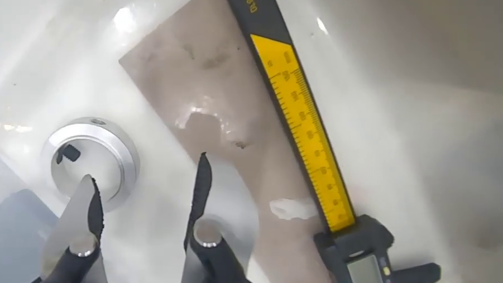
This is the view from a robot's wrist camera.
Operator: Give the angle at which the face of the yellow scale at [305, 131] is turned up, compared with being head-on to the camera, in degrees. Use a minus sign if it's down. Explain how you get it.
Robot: Normal (right, down, forward): [0.28, 0.25, -0.92]
Result: -15
